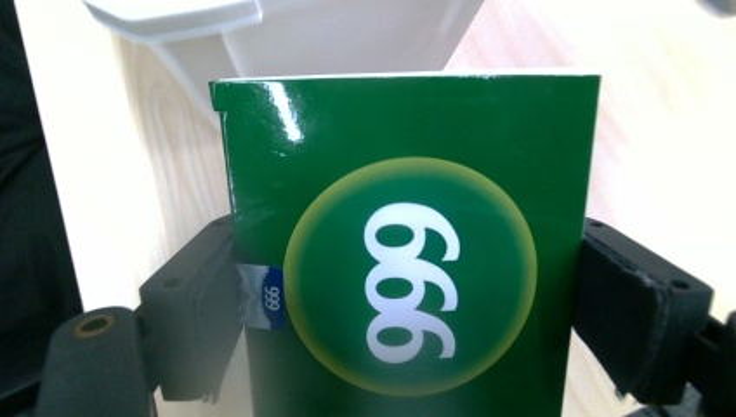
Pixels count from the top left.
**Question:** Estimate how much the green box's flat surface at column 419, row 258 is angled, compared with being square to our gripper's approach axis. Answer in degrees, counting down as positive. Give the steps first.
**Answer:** Normal (right, down, forward): x=-0.04, y=0.21, z=-0.98
Fingers: x=-0.01, y=-0.31, z=0.95
Result: -6

